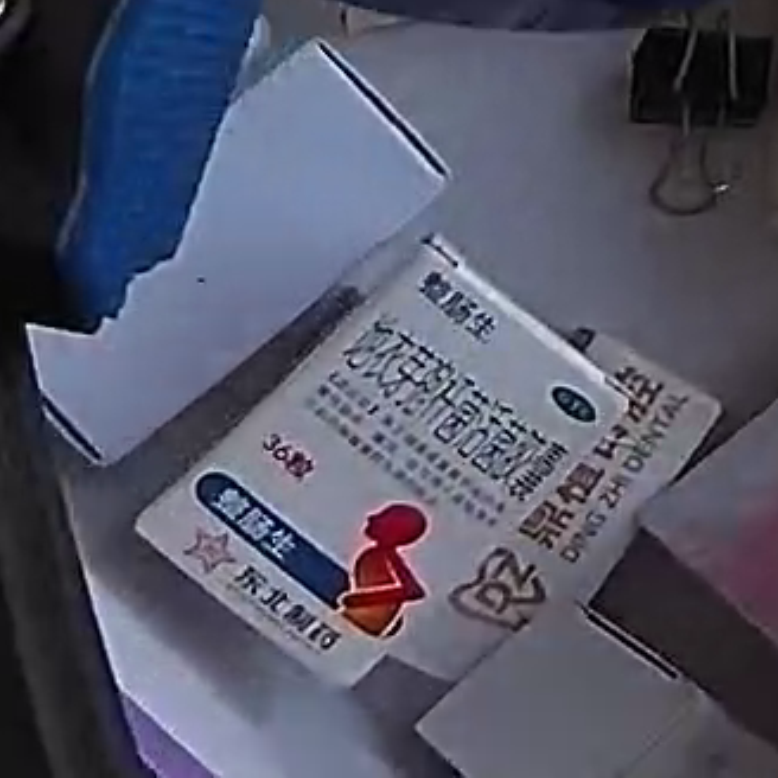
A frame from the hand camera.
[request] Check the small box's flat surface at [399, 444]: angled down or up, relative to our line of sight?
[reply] down
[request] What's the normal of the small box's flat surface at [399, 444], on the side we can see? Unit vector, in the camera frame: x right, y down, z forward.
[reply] [0.01, 0.11, -0.99]
